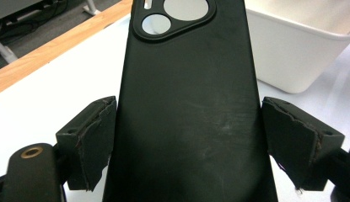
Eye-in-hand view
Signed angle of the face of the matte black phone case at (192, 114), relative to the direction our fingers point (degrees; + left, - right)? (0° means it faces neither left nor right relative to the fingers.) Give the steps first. Normal (right, down, forward): [0.05, -0.34, -0.94]
Fingers: [-0.02, -0.30, 0.95]
Result: -2
